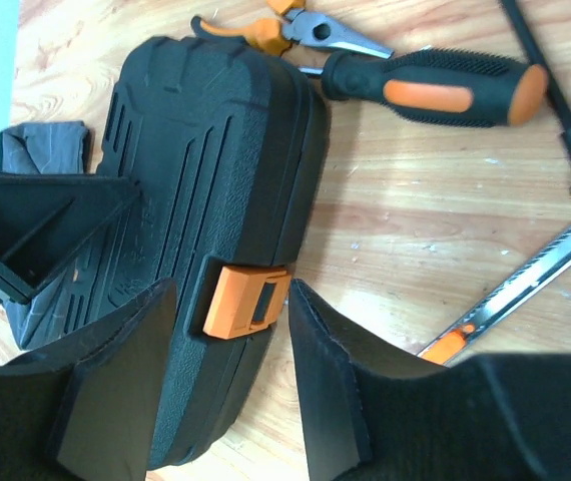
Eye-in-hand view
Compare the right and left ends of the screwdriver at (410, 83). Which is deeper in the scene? left
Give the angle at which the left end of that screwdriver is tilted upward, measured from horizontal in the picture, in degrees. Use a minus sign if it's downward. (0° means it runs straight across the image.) 7
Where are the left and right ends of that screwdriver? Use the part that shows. (299, 69) and (542, 100)
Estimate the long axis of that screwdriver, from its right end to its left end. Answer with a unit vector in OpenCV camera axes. x=-0.70, y=-0.38, z=0.60
